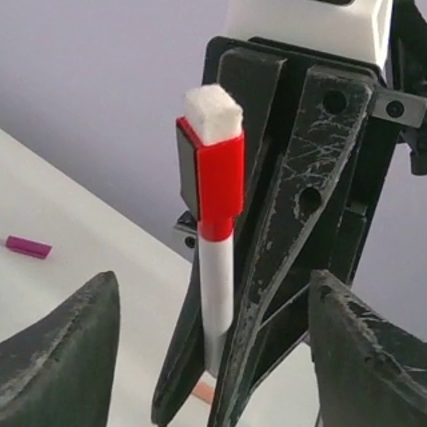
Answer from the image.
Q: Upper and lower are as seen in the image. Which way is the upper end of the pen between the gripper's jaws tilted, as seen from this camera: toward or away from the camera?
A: toward the camera
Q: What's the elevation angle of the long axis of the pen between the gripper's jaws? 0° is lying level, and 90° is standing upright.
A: 55°
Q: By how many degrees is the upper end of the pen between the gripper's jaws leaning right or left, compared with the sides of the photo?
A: left by 1°
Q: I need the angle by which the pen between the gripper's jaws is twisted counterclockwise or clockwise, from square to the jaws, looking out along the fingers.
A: 0°
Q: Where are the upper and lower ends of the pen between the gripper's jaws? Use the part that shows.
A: [213, 84] and [218, 375]
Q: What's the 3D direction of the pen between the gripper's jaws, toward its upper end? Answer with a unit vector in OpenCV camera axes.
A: (-0.02, -0.71, -0.71)
